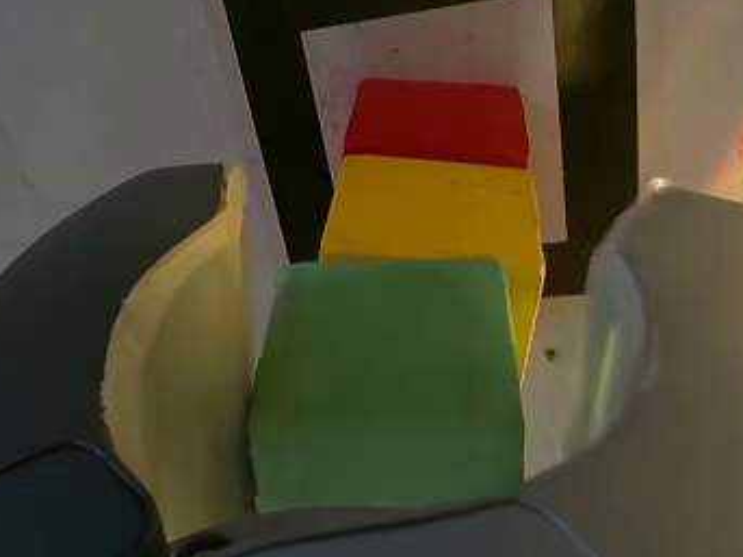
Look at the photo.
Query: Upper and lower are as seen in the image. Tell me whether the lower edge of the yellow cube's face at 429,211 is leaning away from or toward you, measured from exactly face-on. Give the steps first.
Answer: Normal (right, down, forward): (0.02, -0.69, -0.72)
Result: Toward me
